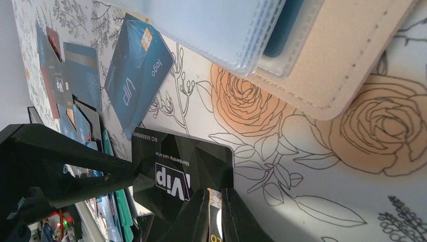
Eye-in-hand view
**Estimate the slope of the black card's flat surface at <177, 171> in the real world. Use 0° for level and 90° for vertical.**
5 deg.

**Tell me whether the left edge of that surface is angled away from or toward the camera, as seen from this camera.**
Away from the camera.

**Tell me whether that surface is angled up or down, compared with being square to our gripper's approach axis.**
Up.

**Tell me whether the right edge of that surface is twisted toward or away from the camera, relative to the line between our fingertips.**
Toward the camera.

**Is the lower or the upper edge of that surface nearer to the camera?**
The upper edge.

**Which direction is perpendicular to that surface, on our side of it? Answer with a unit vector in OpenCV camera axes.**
(-0.67, 0.10, -0.73)

